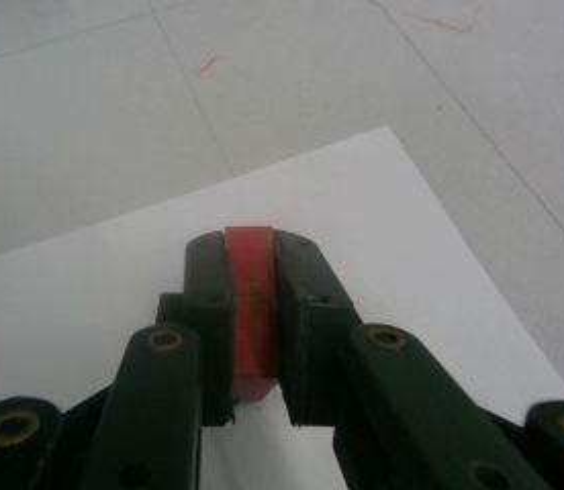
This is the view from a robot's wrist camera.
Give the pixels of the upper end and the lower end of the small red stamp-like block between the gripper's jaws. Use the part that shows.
(250, 226) and (258, 401)
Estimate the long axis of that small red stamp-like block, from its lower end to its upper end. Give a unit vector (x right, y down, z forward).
[-0.08, -0.86, 0.50]
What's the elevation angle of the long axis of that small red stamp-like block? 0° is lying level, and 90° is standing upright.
4 degrees
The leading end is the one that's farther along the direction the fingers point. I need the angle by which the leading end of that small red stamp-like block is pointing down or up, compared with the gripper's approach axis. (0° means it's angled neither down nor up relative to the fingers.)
up by 43 degrees
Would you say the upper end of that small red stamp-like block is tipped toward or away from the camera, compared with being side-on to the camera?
away
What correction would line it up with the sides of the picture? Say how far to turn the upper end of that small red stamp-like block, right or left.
turn it right by 3 degrees
